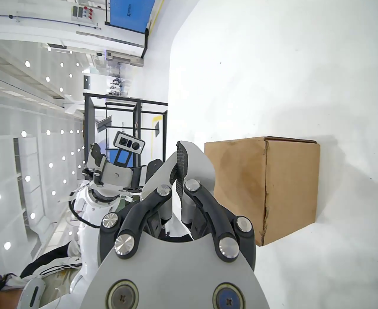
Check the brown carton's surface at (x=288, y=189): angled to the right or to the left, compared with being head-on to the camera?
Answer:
right
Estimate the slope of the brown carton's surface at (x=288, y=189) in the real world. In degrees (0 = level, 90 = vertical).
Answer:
87 degrees
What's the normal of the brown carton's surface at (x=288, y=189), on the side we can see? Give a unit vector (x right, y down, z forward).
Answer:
(0.41, 0.05, -0.91)
